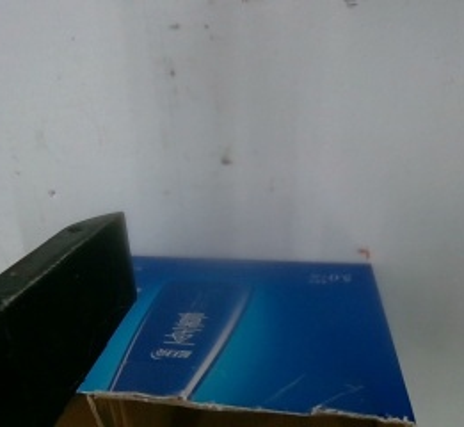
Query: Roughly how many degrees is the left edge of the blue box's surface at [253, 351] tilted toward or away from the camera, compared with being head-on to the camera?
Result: away from the camera by 2°
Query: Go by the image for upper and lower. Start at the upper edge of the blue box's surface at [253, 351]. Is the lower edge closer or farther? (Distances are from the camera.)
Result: closer
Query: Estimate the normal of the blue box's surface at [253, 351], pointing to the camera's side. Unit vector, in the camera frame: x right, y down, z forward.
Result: [-0.03, -0.95, -0.31]
